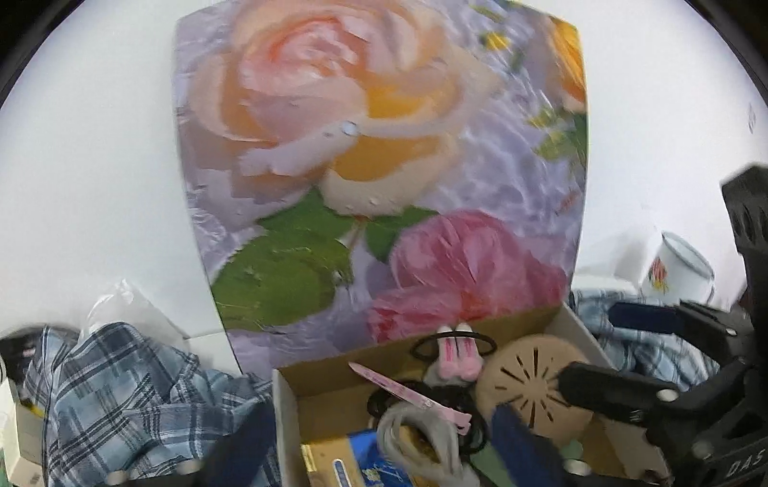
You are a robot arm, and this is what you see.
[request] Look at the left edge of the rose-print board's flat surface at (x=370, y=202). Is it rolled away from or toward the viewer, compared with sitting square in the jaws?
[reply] Toward.
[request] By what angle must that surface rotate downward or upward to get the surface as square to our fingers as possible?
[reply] Turn it 16 degrees up.
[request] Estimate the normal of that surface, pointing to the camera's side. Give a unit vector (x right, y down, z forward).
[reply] x=0.17, y=0.27, z=-0.95
